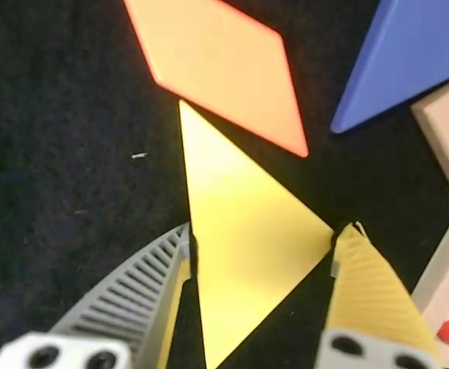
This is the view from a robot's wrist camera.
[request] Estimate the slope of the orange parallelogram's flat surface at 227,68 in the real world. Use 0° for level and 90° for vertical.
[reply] 1 deg
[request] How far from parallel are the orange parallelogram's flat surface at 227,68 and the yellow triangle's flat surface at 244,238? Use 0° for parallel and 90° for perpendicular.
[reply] 3 deg
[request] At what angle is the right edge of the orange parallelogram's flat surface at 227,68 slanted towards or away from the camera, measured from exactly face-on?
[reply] away from the camera by 3 deg
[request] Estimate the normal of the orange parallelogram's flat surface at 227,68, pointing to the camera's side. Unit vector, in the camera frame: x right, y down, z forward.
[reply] [0.04, 0.37, -0.93]
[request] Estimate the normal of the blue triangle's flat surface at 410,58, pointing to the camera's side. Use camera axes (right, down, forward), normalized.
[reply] [0.04, 0.36, -0.93]
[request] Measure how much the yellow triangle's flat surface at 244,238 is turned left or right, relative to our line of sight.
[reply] right by 5 deg
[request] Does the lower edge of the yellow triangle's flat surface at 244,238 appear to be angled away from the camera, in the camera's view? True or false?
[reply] true
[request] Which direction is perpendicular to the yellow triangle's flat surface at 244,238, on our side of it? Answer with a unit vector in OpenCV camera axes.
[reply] [0.02, 0.33, -0.94]
